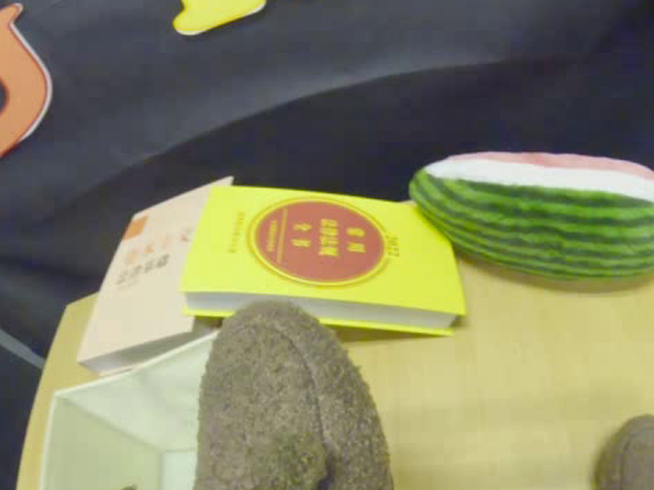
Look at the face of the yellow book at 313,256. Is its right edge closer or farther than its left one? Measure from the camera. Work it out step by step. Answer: Normal (right, down, forward): [0.14, -0.72, -0.68]
Result: Farther.
